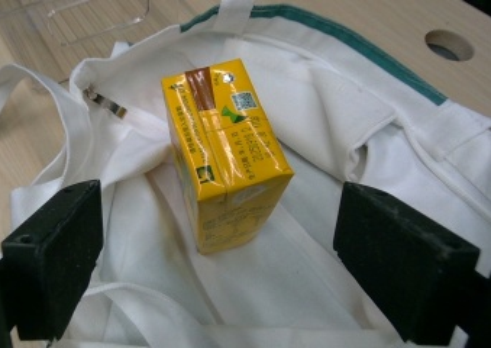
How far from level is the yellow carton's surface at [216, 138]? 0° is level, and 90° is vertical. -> 7°.
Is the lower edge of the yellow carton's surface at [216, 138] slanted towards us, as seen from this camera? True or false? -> True.
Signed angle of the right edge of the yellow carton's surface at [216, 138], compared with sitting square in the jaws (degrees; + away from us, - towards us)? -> -4
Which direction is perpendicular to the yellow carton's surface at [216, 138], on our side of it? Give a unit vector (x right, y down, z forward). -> (0.11, -0.41, -0.90)
